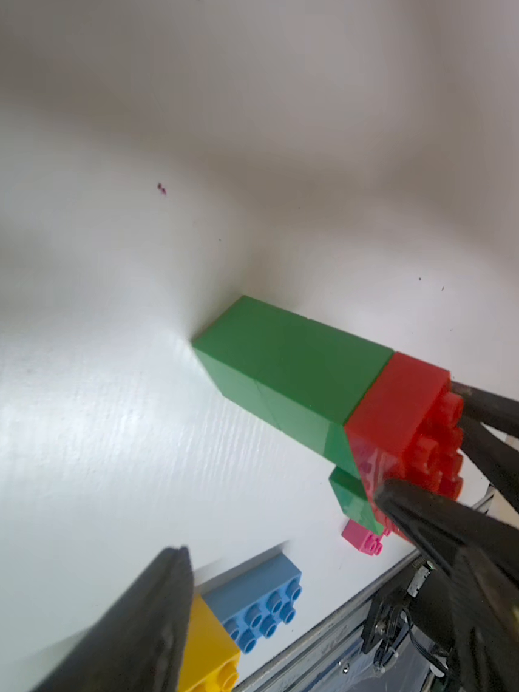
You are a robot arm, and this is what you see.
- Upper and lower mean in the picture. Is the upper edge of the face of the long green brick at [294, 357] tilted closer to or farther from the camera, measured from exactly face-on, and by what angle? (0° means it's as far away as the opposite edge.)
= 38 degrees farther.
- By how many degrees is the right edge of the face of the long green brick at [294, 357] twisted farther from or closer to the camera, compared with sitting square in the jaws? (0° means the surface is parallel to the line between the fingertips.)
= 12 degrees closer.
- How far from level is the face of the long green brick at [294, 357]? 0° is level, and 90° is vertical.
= 83 degrees.
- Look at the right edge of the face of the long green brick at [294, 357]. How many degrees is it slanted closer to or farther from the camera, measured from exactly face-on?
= 19 degrees closer.
